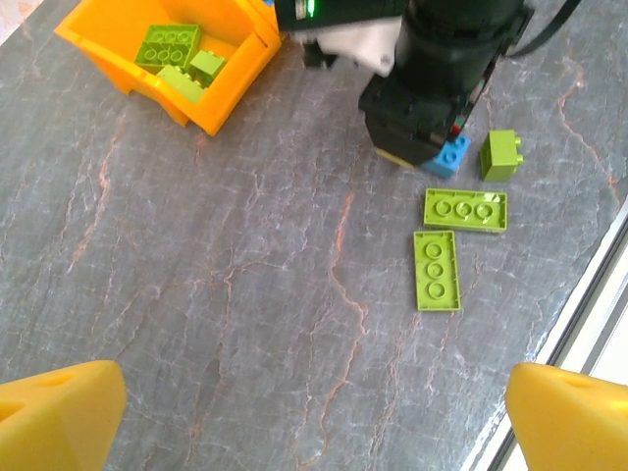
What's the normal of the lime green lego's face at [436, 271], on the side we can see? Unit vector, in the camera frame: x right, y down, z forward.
x=-0.15, y=-0.31, z=-0.94

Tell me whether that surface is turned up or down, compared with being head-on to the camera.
Up

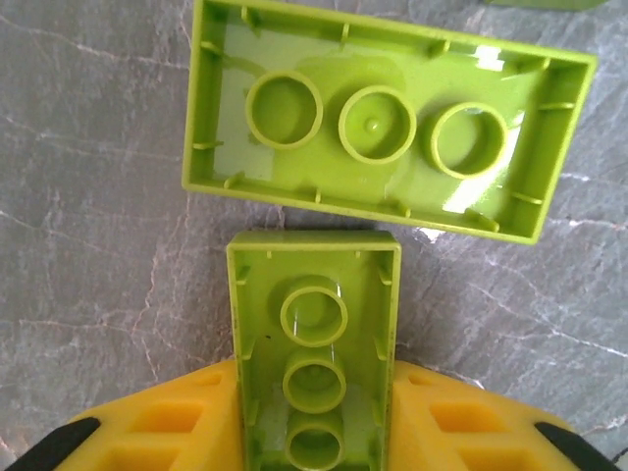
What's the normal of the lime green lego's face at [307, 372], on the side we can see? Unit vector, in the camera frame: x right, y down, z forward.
x=0.01, y=0.24, z=-0.97

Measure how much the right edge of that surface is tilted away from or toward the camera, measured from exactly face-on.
1 deg toward

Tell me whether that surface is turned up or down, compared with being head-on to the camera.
Down

